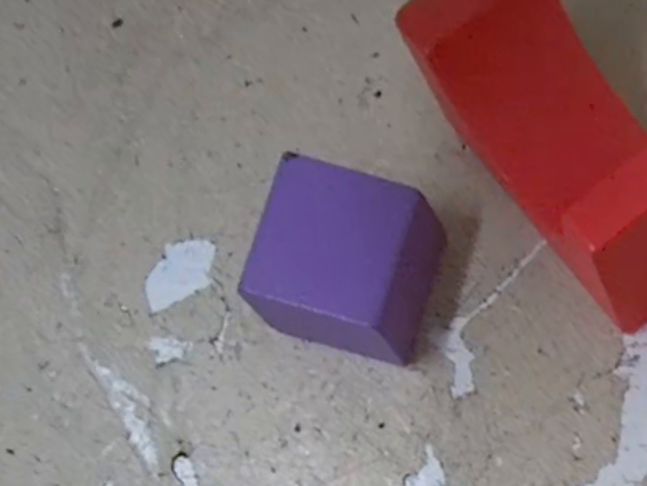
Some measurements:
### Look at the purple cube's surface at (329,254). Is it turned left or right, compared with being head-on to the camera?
left

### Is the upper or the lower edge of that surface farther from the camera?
upper

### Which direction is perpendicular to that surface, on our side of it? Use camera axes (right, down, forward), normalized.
(-0.39, -0.50, -0.78)

